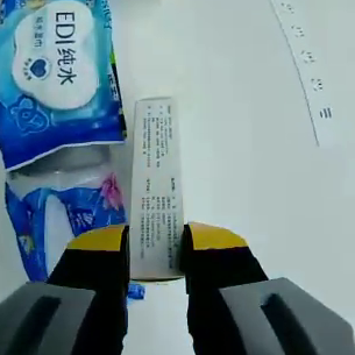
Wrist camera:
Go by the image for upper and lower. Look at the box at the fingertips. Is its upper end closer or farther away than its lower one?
farther away

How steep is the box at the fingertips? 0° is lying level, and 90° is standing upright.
27°

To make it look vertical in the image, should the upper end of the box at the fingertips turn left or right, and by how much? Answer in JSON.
{"turn": "left", "degrees": 1}

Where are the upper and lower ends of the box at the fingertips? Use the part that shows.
156,98 and 154,279

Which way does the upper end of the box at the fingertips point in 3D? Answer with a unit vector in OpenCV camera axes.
x=-0.04, y=-0.90, z=0.44

